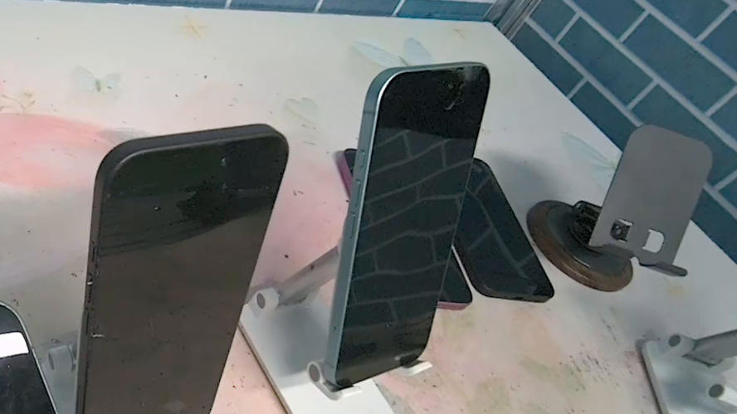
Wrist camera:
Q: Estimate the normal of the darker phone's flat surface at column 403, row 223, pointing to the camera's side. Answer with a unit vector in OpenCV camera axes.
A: (0.70, 0.31, -0.65)
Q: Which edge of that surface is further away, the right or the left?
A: Right.
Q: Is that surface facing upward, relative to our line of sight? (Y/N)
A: N
